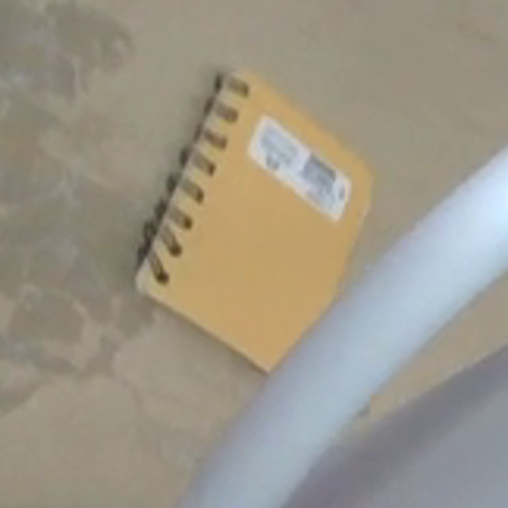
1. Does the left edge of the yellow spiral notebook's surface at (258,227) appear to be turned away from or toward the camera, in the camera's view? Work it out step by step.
Normal (right, down, forward): [0.57, -0.21, -0.79]
Result: toward
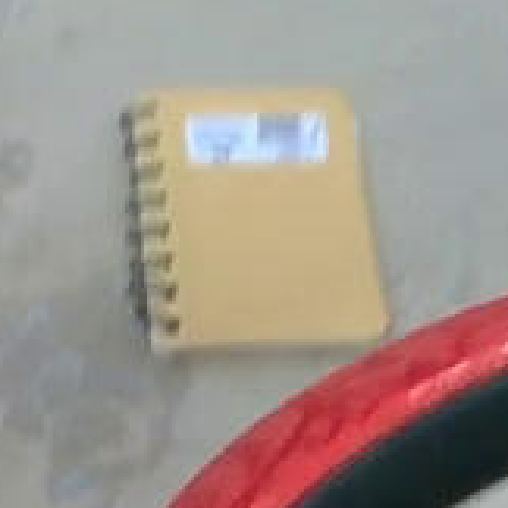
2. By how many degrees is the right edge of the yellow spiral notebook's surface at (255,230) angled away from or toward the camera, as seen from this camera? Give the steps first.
Normal (right, down, forward): [0.18, -0.54, -0.82]
Result: 13 deg away
